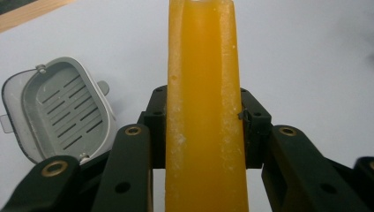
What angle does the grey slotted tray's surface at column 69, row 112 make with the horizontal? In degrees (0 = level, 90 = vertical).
16°.
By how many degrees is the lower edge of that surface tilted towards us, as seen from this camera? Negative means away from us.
13
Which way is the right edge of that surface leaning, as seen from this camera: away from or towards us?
Towards.
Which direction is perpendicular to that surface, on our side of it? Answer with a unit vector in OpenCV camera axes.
[-0.17, -0.20, -0.96]
